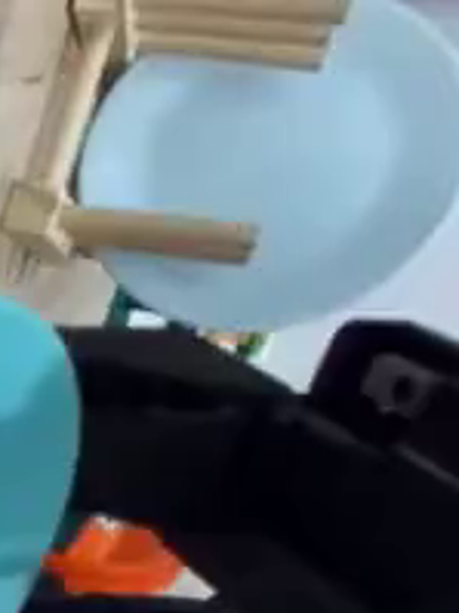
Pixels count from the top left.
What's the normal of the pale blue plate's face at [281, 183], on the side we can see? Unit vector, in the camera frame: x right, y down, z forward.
[0.17, -0.04, -0.98]
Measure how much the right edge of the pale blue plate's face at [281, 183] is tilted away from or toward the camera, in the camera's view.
away by 11 degrees
